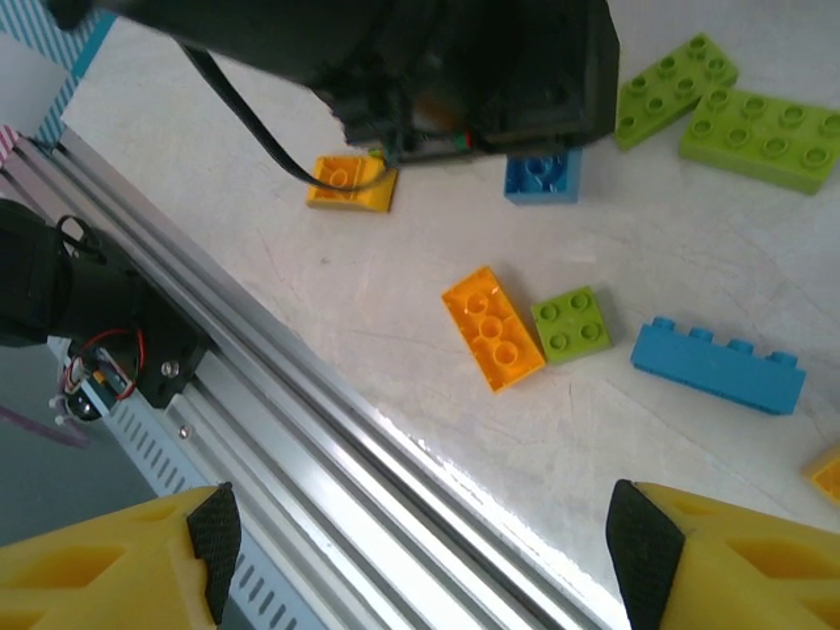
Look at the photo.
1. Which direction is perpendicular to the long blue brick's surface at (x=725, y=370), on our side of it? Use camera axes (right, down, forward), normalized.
x=-0.40, y=-0.21, z=-0.89
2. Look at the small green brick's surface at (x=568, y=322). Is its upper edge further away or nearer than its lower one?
Further away.
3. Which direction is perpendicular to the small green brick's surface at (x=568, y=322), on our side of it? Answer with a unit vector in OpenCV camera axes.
x=-0.39, y=-0.21, z=-0.90
